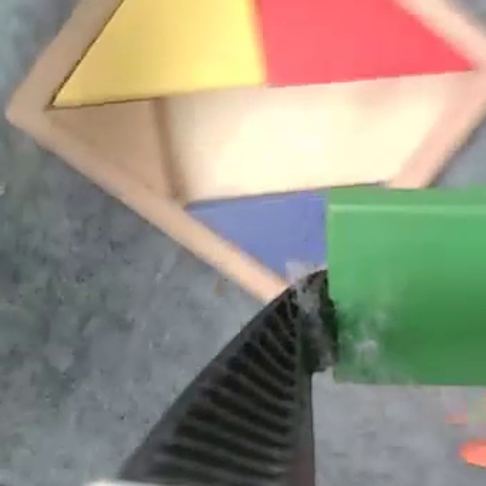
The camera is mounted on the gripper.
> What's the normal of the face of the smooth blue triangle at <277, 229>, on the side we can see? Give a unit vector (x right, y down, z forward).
(-0.22, 0.23, -0.95)
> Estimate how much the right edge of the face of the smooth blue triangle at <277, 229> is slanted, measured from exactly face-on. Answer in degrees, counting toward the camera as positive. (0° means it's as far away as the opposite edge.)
10
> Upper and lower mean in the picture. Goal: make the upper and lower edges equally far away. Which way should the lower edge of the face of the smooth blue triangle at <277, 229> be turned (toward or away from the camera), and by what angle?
Turn it 12 degrees toward the camera
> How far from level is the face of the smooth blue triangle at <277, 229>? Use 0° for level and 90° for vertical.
2 degrees
